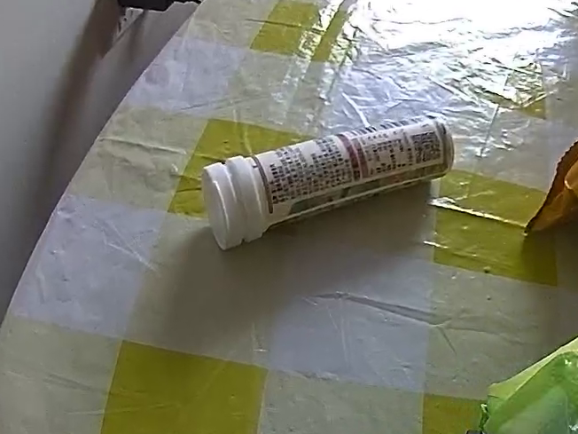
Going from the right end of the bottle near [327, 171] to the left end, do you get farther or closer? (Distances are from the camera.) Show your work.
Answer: Ends: left [206, 211]; right [452, 137]
Axis, right to left (right, down, forward): x=-0.91, y=0.30, z=-0.28
Result: closer
